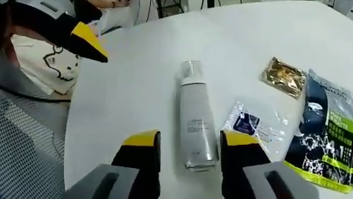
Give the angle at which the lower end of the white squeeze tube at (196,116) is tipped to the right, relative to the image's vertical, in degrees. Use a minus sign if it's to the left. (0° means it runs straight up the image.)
6
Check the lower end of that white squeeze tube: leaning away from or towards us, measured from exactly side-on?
towards us
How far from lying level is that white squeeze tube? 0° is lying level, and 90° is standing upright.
1 degree
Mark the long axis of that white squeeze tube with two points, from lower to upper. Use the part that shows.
(202,170) and (191,61)
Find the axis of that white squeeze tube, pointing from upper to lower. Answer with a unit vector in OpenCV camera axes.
x=-0.01, y=0.79, z=-0.61
